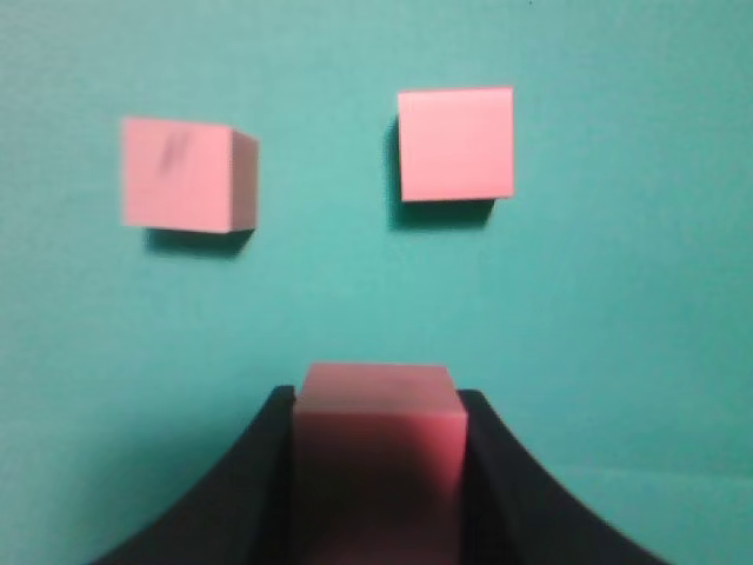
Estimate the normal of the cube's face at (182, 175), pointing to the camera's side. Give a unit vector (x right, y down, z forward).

[-0.05, 0.23, -0.97]

